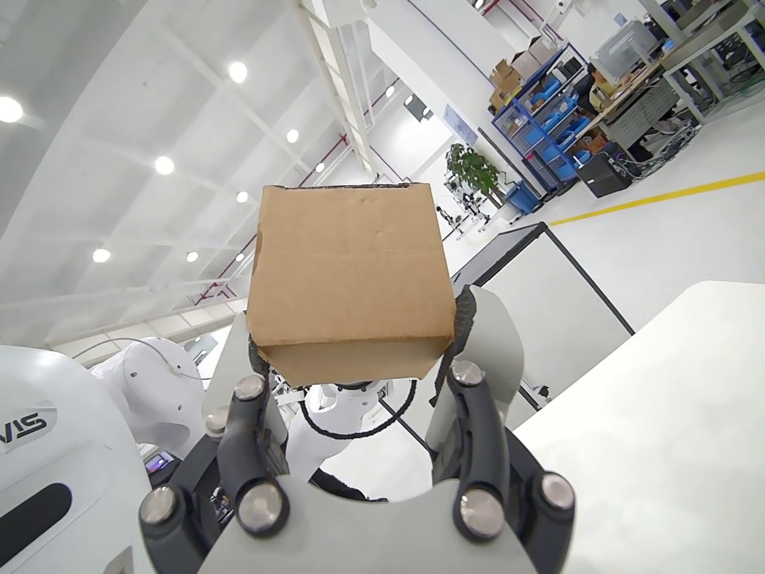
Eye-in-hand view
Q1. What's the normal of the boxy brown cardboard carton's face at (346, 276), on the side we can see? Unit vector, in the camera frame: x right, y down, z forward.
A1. [0.05, -0.45, -0.89]

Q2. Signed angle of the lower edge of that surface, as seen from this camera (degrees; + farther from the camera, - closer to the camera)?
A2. -29

